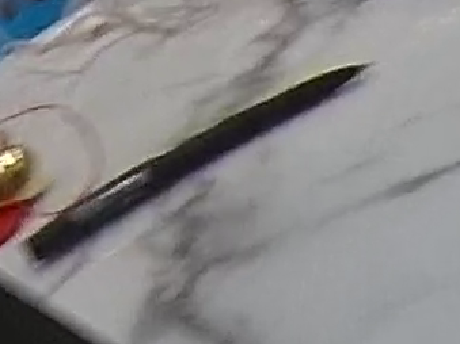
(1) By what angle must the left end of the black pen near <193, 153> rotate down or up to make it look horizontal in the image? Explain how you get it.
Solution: Ends: left <30, 254>; right <364, 68>
Result: turn it up by 29 degrees
